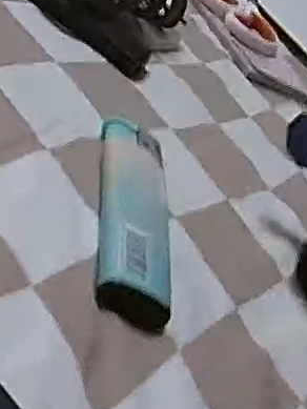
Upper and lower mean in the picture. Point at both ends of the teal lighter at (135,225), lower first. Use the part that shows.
(134,335) and (128,116)
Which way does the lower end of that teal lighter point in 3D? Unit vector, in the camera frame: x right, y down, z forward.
[0.05, 0.65, -0.76]
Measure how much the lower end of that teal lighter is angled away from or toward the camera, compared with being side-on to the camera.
50° toward the camera
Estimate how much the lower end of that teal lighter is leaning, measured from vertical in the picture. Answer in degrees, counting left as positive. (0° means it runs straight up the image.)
-2
